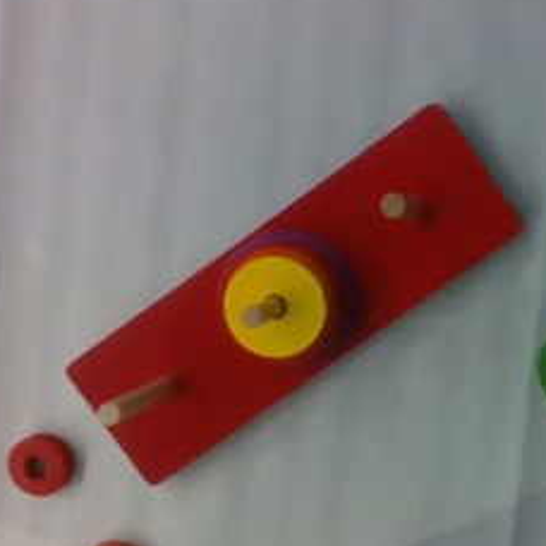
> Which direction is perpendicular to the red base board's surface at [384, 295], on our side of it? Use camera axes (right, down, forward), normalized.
[-0.22, 0.08, -0.97]
